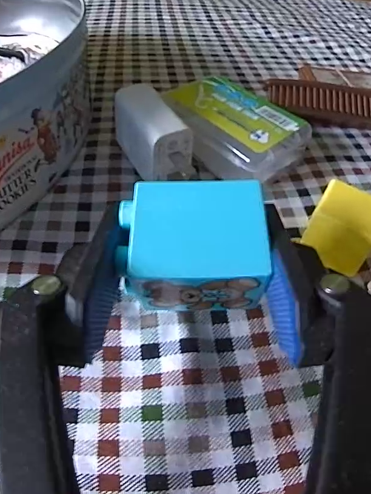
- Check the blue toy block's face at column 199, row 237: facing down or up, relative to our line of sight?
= Up
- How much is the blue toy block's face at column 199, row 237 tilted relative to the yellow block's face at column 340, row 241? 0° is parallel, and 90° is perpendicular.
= 74 degrees
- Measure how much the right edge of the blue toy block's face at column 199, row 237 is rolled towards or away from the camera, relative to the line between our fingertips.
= Towards the camera by 2 degrees
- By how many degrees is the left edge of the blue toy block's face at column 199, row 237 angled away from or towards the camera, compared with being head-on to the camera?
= Away from the camera by 1 degree
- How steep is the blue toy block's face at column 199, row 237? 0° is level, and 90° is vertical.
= 11 degrees
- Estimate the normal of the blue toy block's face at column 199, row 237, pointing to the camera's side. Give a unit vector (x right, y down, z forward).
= x=-0.04, y=-0.45, z=-0.89
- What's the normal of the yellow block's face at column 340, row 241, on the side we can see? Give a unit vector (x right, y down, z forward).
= x=-0.57, y=0.58, z=-0.58
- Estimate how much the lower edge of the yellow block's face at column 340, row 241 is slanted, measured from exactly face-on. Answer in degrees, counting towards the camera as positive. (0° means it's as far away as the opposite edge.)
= -39
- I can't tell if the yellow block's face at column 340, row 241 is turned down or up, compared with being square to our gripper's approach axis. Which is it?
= Down
